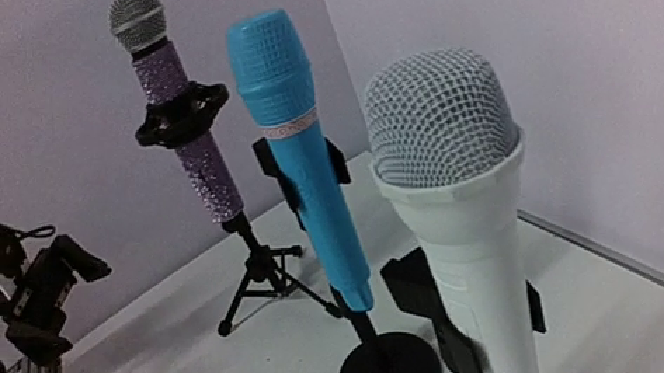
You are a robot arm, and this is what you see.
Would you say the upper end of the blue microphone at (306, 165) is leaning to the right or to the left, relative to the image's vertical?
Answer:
left
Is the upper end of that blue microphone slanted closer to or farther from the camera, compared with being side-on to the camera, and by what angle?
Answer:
closer by 31°
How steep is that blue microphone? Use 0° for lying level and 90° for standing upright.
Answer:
86°
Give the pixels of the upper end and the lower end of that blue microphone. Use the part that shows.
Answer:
(250, 17) and (367, 311)
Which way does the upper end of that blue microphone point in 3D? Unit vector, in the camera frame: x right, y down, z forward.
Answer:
(-0.31, -0.80, -0.51)
